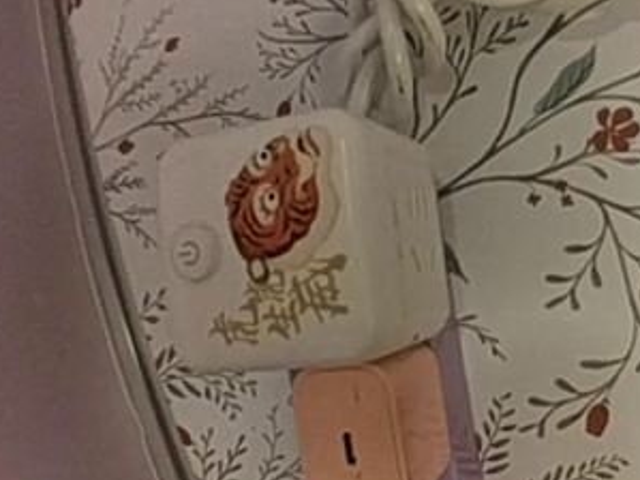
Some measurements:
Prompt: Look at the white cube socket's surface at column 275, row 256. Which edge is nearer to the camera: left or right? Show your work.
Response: Normal (right, down, forward): (-0.42, -0.02, -0.91)
Result: the right edge

